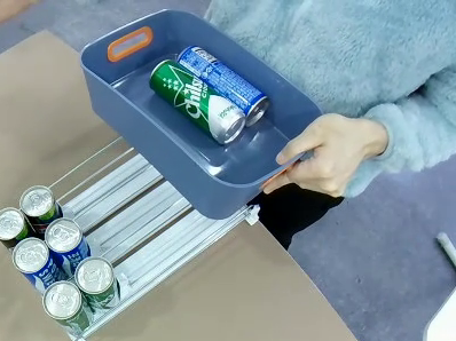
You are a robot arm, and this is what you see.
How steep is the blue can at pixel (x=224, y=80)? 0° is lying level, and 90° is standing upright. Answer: 0°
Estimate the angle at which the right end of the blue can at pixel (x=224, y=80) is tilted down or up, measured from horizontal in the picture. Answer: 38° down
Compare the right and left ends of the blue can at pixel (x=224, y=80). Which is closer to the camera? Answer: the right end
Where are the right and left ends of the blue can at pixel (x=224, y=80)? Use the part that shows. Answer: (x=264, y=112) and (x=183, y=50)
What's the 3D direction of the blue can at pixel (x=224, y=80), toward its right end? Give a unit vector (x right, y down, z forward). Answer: [0.70, 0.66, -0.28]
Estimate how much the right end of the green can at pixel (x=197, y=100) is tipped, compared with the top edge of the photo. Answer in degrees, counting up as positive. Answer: -37
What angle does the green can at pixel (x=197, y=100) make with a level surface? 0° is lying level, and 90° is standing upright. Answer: 1°
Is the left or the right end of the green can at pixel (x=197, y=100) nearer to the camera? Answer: the right end
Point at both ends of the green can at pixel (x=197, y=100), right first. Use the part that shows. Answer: (x=240, y=134) and (x=153, y=69)
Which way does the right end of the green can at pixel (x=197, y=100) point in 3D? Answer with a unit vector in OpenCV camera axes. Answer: [0.72, 0.64, -0.26]
